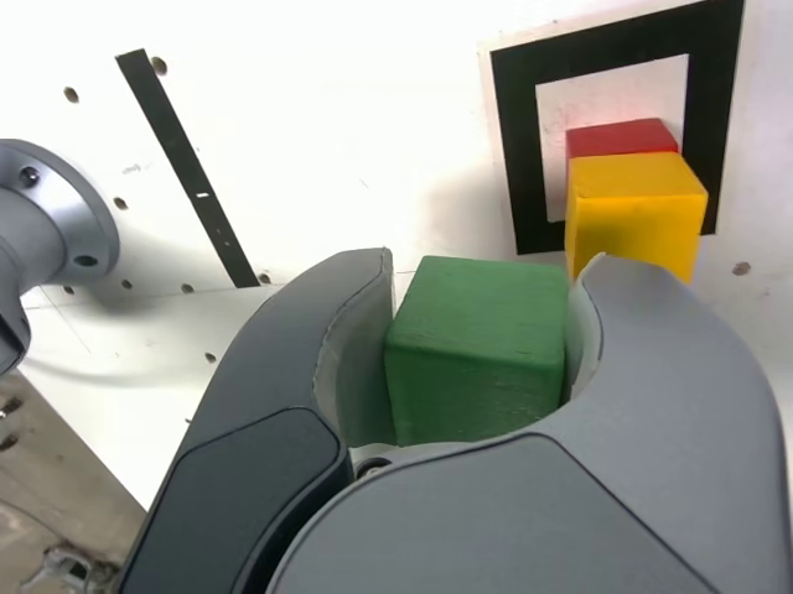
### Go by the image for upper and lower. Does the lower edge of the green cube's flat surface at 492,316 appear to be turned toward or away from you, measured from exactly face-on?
Toward me

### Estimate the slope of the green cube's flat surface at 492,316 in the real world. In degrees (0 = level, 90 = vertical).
88 degrees

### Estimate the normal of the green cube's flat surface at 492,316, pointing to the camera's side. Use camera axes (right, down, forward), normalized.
(-0.08, -0.79, -0.61)

